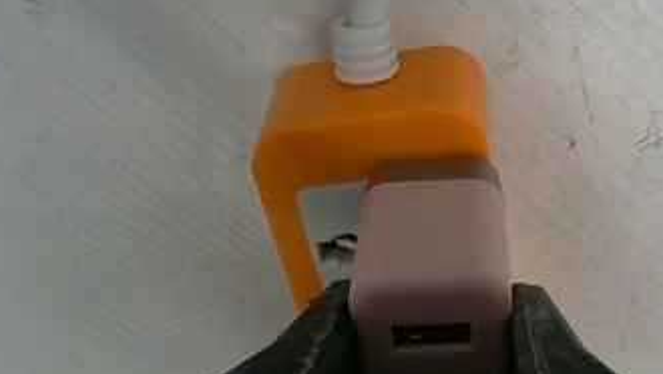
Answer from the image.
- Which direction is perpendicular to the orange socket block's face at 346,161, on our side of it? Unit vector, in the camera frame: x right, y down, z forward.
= x=-0.11, y=0.51, z=-0.86
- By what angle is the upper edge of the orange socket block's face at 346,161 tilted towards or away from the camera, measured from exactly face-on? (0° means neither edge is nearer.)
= Towards by 29°
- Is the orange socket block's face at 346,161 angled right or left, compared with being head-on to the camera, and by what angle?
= Left by 6°
